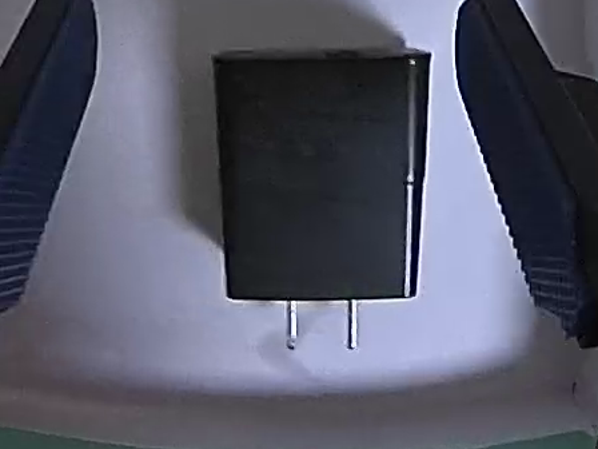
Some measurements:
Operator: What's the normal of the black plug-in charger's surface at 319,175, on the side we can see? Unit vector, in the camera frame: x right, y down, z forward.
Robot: [-0.05, 0.24, -0.97]
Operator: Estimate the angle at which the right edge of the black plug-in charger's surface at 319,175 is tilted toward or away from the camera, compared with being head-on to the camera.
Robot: Toward by 1 degree.
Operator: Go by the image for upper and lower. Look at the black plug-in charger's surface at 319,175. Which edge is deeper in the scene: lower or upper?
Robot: Lower.
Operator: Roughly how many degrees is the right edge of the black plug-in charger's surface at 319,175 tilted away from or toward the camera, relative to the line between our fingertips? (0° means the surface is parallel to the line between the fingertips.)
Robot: Toward by 5 degrees.
